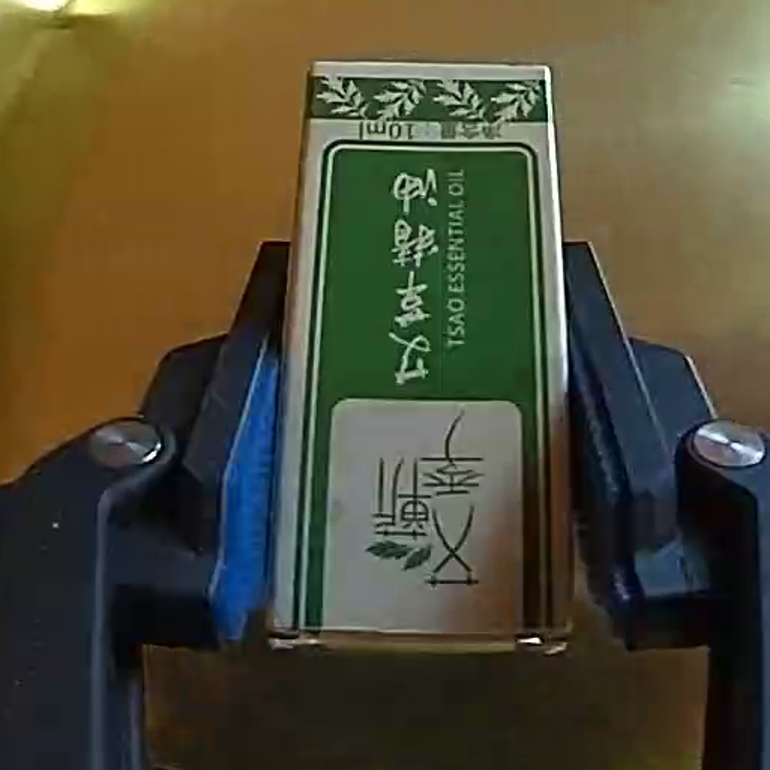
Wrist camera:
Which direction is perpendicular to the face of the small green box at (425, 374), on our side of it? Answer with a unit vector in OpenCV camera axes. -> x=-0.07, y=-0.28, z=-0.96
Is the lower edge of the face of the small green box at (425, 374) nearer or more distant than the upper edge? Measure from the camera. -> nearer
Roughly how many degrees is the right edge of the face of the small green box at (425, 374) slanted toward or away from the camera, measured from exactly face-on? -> toward by 2°
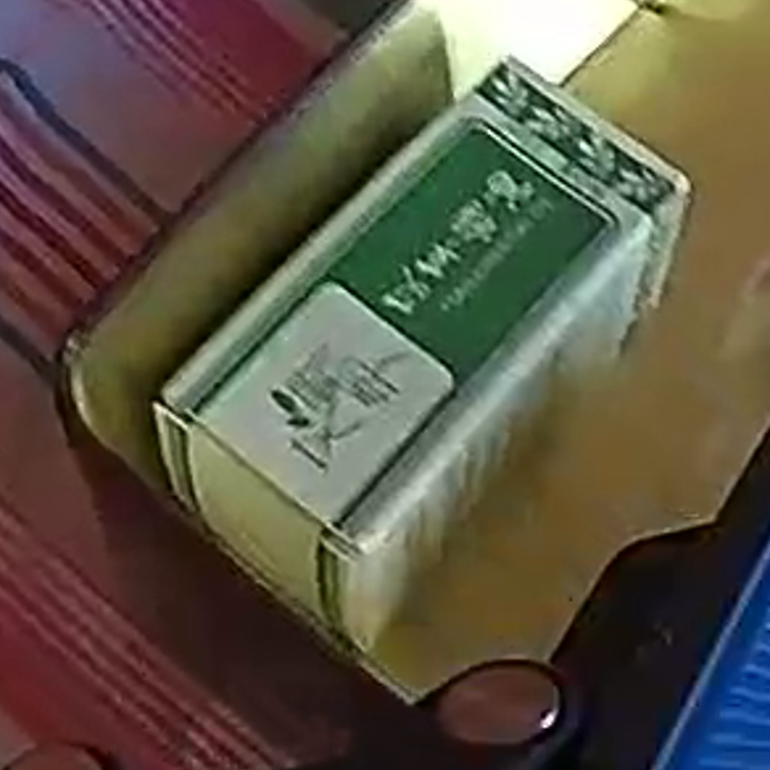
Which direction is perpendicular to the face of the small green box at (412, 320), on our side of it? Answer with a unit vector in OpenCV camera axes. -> x=0.03, y=-0.48, z=-0.88
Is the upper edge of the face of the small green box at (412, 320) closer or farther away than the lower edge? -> farther away
